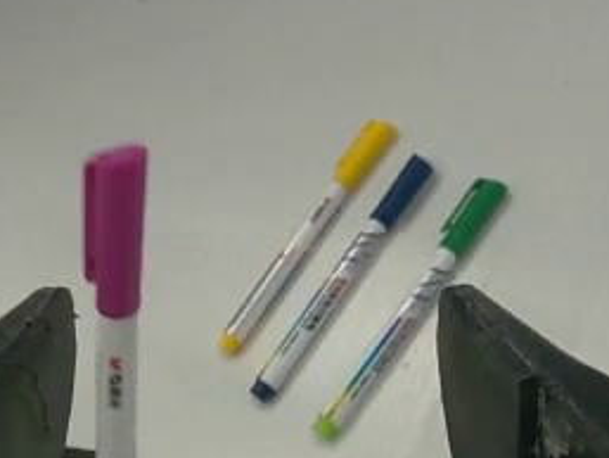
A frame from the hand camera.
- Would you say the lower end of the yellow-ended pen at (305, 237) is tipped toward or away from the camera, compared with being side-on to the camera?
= toward
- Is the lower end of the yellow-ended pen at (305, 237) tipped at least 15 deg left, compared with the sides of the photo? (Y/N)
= Y
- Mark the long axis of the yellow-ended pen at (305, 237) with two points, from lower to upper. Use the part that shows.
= (224, 351) and (387, 122)
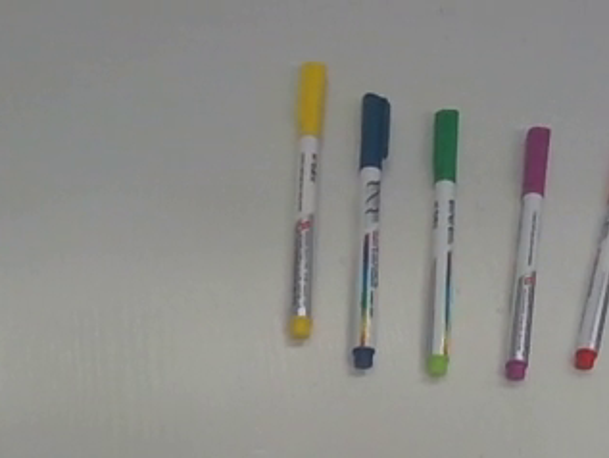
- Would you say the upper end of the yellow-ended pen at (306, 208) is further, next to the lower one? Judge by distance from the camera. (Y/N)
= Y
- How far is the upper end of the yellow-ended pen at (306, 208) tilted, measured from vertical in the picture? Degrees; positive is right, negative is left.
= 3
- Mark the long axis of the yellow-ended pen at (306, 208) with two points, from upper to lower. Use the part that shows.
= (312, 62) and (300, 339)
